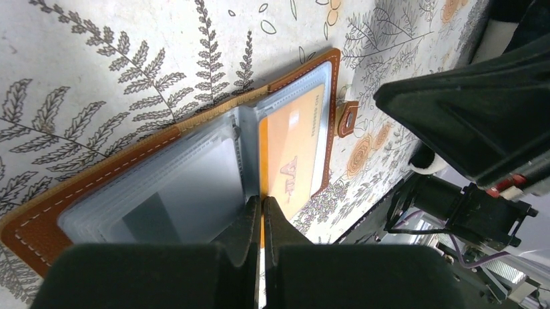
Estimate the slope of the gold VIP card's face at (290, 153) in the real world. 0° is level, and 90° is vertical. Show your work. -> Normal (right, down, forward): (0.79, 0.35, -0.50)
Up: (0.72, 0.40, -0.56)
Result: 6 deg
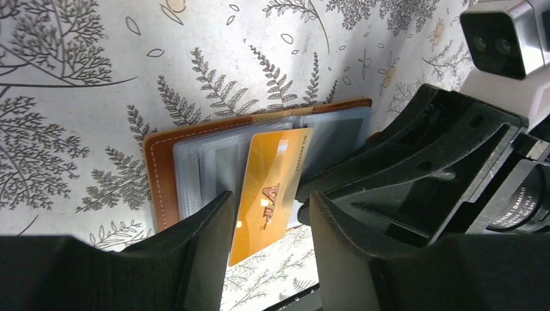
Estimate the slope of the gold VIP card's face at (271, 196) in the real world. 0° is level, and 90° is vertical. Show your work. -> Normal (right, down, forward): (0.61, 0.40, -0.69)
Up: (0.56, 0.44, -0.70)
Result: 3 deg
